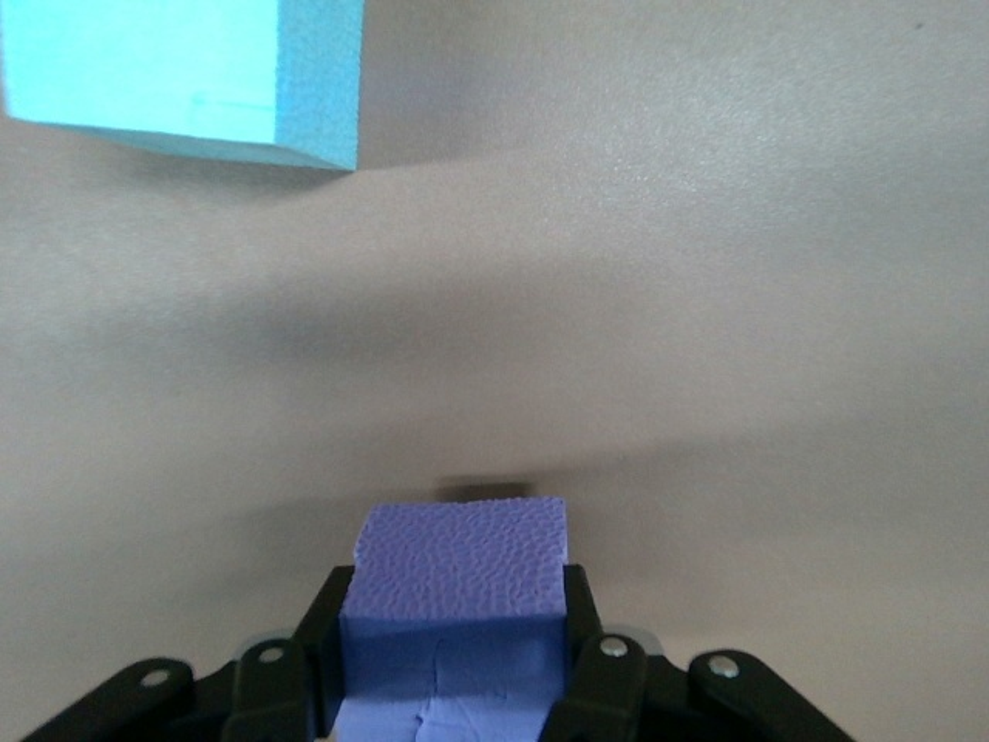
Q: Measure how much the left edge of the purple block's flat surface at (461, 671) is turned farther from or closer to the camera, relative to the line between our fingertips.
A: farther by 2°
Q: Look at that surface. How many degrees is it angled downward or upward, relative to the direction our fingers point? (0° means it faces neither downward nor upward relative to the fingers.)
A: down by 2°
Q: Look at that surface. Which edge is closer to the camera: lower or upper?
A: upper
